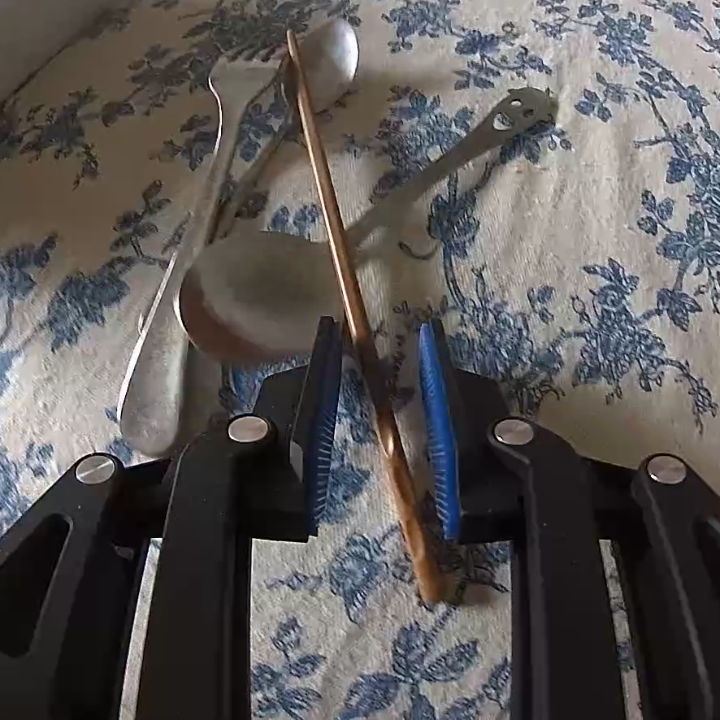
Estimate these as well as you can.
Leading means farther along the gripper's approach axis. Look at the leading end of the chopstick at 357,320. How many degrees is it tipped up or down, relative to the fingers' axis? Up by 41 degrees.
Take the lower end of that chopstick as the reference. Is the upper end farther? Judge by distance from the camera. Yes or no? Yes.
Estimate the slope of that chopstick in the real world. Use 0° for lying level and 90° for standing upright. 2 degrees.
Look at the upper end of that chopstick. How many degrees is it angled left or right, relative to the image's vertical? Left by 14 degrees.
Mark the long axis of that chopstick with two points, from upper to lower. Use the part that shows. 289,30 and 436,603
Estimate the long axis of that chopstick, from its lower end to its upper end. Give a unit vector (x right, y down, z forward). (-0.23, -0.93, 0.29)
